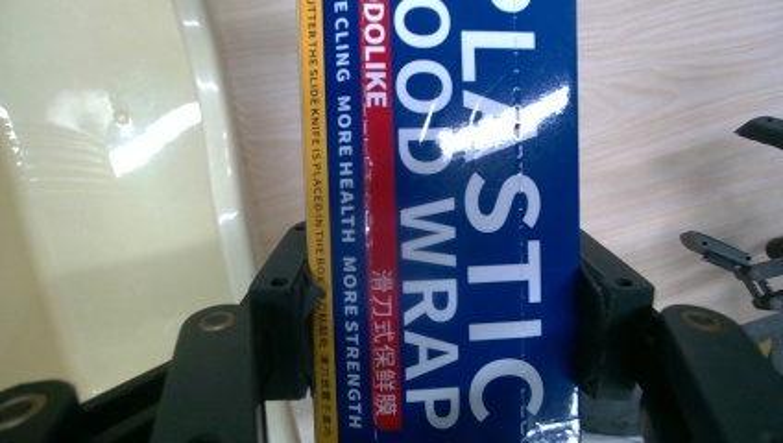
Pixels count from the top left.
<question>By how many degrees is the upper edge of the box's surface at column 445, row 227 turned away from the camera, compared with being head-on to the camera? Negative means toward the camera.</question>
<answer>-3</answer>
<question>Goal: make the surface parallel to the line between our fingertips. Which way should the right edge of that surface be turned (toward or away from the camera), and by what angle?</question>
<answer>Turn it 4 deg toward the camera</answer>
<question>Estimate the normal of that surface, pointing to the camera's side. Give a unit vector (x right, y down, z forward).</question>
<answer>[0.07, 0.04, -1.00]</answer>
